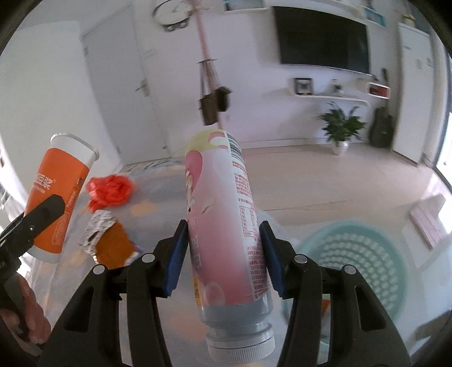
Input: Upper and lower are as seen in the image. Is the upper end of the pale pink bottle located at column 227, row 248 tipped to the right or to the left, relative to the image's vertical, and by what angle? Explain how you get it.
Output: Ends: upper column 208, row 130; lower column 249, row 361
Result: 10 degrees to the left
